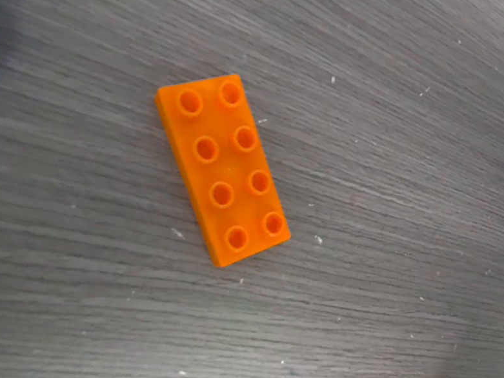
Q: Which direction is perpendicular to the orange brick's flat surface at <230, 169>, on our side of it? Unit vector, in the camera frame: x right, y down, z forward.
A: x=0.29, y=-0.14, z=-0.95
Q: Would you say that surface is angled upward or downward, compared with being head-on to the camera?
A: up
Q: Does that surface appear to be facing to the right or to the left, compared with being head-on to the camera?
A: right
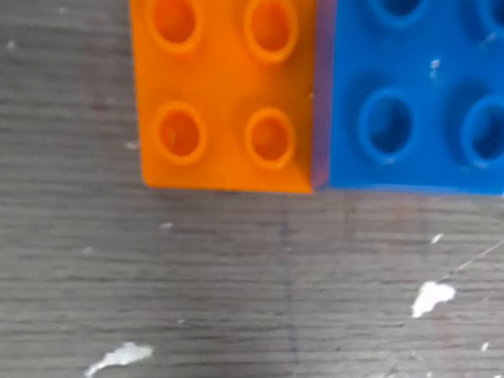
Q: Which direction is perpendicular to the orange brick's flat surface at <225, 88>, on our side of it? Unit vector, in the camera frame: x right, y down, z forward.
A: x=0.07, y=-0.01, z=-1.00
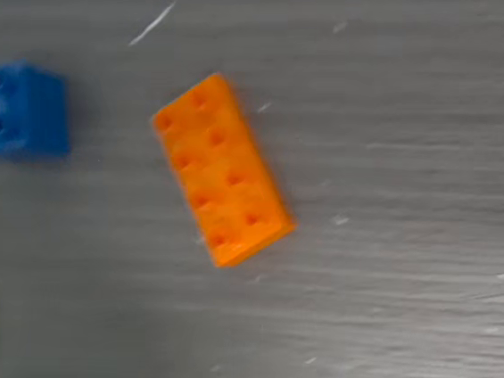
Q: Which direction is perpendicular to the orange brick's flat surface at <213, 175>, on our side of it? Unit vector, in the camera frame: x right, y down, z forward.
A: x=-0.50, y=-0.13, z=-0.86
